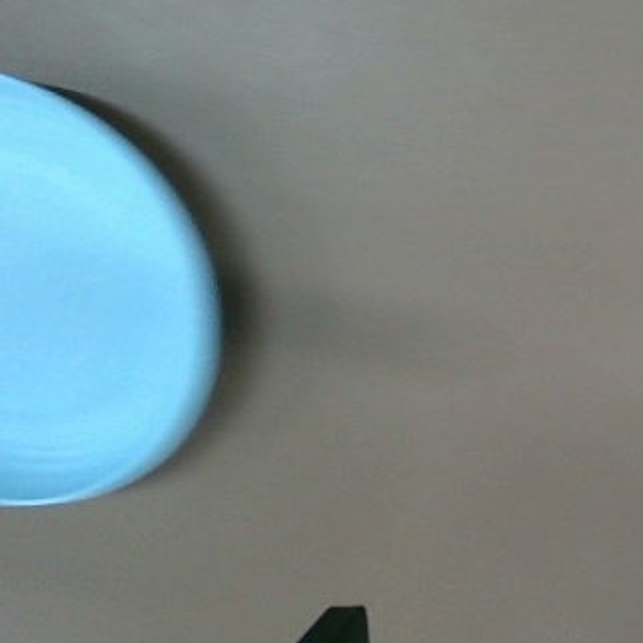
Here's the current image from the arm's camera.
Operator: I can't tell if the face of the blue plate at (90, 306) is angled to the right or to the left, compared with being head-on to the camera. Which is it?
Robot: left
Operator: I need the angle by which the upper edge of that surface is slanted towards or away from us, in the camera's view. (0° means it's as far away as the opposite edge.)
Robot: 13° towards
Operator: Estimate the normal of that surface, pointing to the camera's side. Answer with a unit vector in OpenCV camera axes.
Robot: [-0.38, 0.20, -0.91]
